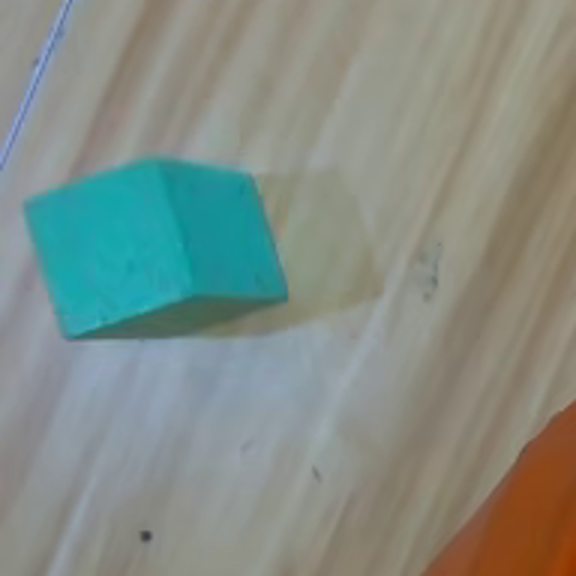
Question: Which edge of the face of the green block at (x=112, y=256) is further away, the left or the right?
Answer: the left edge

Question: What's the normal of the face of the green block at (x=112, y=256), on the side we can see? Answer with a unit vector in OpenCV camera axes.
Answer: x=-0.55, y=-0.03, z=-0.83

